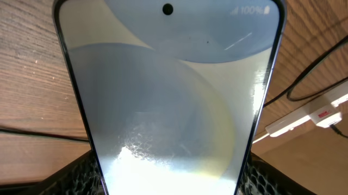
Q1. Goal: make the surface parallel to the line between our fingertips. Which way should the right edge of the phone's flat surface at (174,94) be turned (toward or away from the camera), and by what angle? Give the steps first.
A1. Normal (right, down, forward): [-0.05, 0.46, -0.89]
Line between the fingertips: [1.00, 0.01, 0.00]
Result: Turn it away from the camera by 2°.

